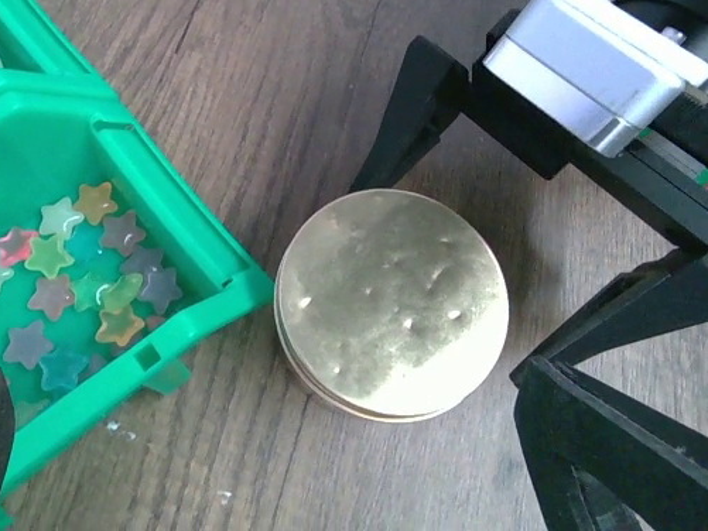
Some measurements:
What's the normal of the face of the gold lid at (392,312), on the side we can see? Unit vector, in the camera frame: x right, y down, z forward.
[0.16, -0.30, -0.94]
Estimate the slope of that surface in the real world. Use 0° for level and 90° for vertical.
2°
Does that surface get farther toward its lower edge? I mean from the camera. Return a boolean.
false
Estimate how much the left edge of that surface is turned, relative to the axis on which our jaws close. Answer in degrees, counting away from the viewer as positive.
-1
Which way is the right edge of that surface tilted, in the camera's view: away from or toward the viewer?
away
